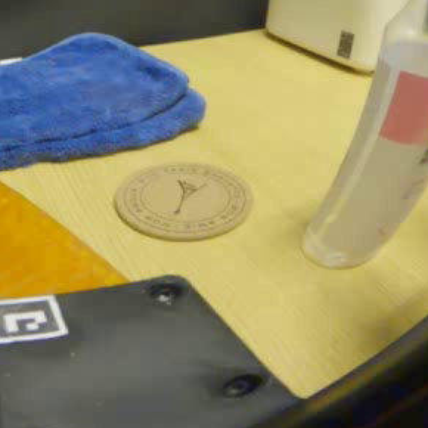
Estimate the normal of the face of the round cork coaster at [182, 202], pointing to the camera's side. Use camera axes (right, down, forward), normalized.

x=0.16, y=-0.75, z=-0.64

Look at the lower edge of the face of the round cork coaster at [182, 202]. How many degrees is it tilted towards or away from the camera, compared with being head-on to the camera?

51 deg towards the camera

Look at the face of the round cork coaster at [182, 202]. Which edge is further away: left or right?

The right edge

